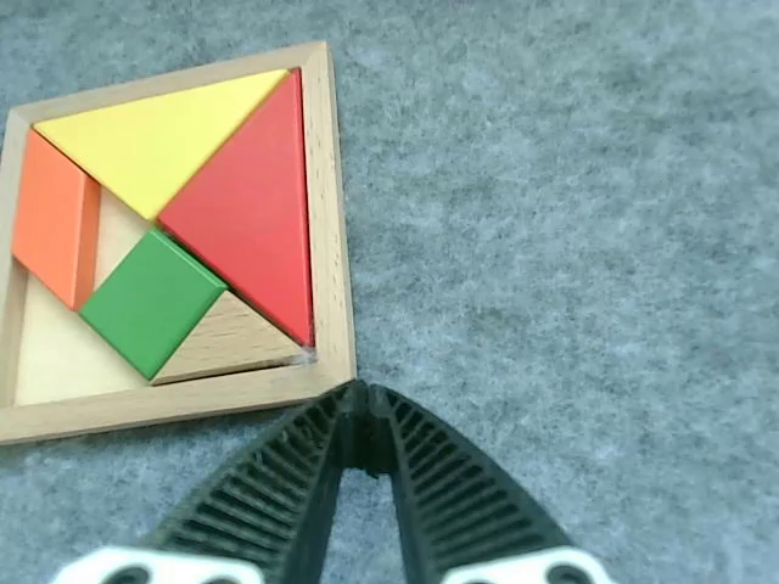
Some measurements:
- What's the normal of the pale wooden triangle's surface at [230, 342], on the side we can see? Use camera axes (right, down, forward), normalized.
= x=-0.19, y=-0.28, z=-0.94
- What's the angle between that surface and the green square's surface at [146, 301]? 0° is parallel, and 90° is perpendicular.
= 1 degree
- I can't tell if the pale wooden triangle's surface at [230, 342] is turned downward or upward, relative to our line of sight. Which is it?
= Upward
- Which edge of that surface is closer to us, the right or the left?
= The right edge
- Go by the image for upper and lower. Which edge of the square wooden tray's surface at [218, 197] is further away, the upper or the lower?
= The upper edge
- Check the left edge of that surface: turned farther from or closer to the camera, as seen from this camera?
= Farther from the camera
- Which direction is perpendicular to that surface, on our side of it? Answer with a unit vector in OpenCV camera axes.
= x=-0.20, y=-0.29, z=-0.94
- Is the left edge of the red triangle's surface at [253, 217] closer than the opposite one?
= No
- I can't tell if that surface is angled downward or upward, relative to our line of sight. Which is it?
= Upward
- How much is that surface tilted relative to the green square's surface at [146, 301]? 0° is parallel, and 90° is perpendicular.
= 2 degrees
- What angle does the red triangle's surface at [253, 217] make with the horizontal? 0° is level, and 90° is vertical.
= 1 degree
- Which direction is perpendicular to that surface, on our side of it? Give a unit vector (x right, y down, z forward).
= x=-0.18, y=-0.30, z=-0.94
